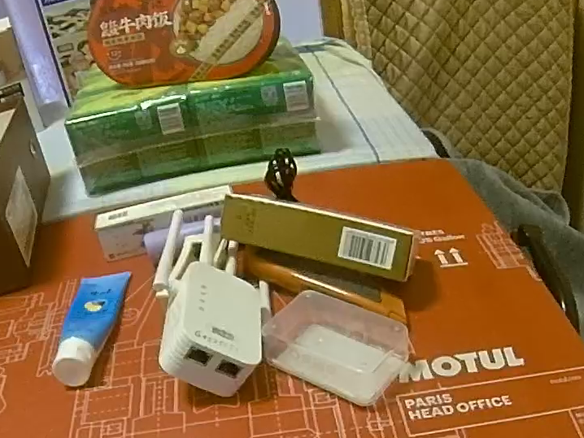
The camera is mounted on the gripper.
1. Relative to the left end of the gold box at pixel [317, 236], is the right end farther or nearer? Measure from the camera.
Nearer
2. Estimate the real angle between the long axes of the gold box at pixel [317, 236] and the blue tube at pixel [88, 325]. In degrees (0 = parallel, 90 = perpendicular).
67°
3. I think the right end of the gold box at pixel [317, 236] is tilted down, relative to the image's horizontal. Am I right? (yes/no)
Yes
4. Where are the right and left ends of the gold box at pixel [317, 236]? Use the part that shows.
[413, 264] and [221, 211]
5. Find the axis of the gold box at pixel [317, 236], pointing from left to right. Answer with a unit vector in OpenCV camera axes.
[0.93, 0.23, -0.29]
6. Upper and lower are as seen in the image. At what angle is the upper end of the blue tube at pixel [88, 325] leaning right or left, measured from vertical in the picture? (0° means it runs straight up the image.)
25° right
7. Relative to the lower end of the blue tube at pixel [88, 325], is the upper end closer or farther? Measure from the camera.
Farther
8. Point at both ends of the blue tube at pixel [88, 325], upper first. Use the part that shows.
[116, 266] and [61, 384]
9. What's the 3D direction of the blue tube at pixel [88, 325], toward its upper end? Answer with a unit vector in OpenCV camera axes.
[-0.05, -0.32, 0.94]
